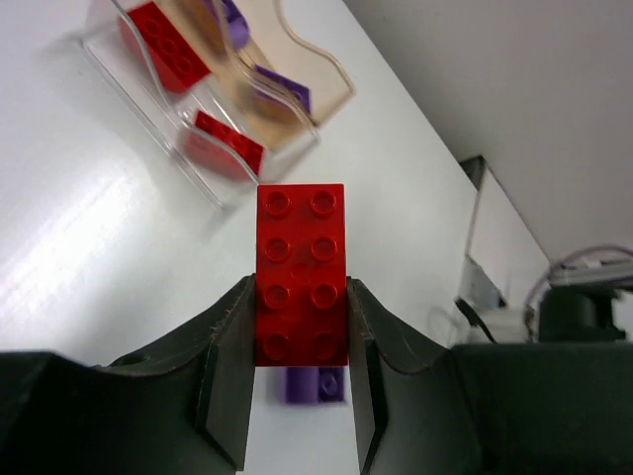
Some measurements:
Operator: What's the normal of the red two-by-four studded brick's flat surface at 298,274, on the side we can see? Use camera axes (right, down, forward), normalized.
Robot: x=-0.01, y=0.00, z=-1.00
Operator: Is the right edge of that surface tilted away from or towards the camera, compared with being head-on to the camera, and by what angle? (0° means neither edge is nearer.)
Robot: towards by 3 deg
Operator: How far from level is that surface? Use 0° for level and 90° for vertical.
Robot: 44 deg
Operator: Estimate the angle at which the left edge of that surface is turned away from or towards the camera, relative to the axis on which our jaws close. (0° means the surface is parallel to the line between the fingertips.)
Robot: 0 deg
